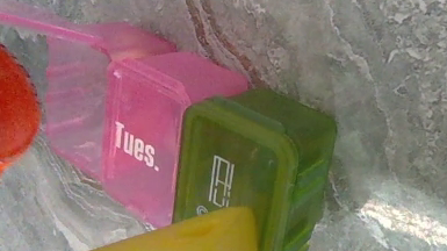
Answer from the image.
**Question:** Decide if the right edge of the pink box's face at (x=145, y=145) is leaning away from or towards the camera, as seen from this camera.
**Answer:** Towards

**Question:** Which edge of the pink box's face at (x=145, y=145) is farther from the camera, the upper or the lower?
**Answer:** The lower edge

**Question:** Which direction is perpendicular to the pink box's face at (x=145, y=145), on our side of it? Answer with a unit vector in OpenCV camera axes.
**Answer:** x=-0.68, y=0.23, z=-0.70

